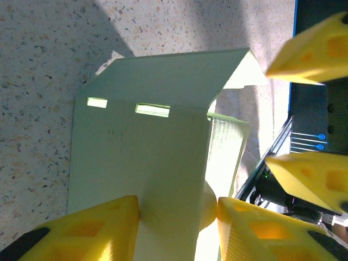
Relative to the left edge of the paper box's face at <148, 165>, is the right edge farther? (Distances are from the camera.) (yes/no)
No.
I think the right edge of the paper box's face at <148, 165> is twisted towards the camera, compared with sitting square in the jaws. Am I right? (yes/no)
Yes.
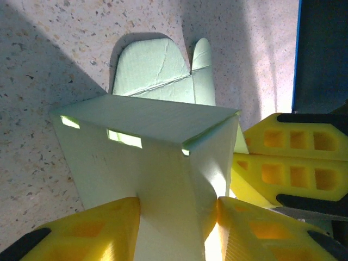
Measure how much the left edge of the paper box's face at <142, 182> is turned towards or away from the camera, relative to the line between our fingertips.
37 degrees away.
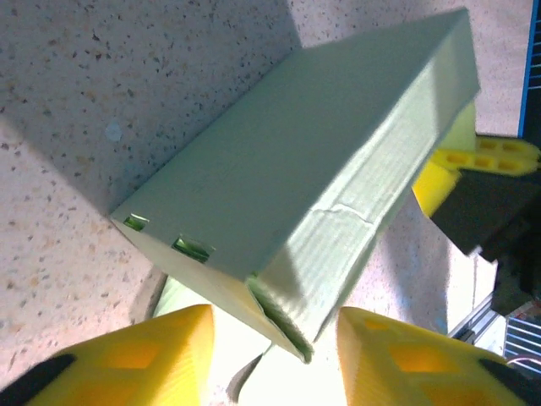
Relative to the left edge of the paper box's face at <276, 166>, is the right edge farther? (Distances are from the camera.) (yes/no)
No.
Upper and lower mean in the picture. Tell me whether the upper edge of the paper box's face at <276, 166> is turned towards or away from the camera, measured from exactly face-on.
Away.
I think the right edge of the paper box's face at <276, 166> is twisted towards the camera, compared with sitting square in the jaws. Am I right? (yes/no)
Yes.
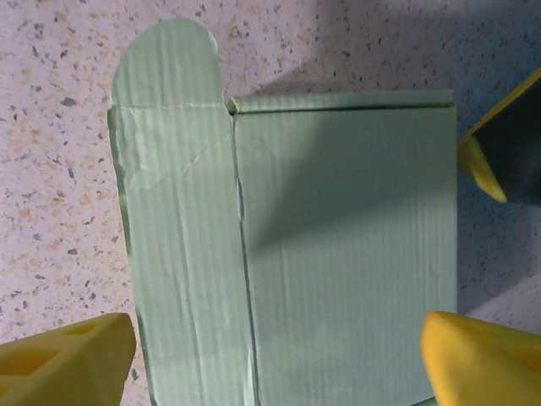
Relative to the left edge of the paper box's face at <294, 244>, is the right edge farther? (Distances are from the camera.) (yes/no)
Yes.
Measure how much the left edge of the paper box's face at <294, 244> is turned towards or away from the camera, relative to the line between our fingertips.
19 degrees towards.
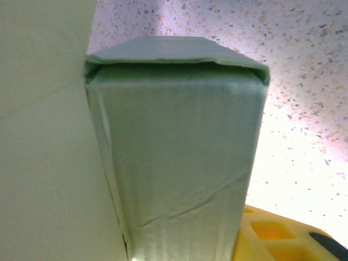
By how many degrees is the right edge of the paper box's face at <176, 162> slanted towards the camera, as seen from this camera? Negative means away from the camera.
-2
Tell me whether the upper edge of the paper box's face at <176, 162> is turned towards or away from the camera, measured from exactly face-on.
Towards.
